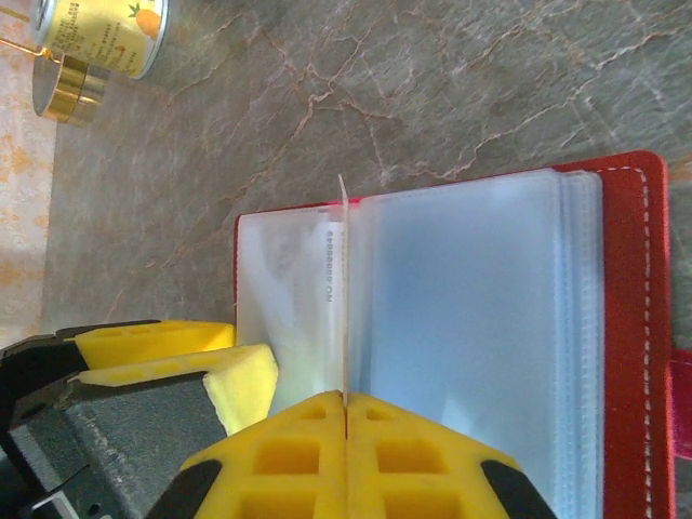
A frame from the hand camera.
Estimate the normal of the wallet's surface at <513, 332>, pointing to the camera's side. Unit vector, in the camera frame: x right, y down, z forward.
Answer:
(-0.63, -0.06, -0.77)
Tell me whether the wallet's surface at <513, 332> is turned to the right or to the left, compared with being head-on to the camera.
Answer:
Left
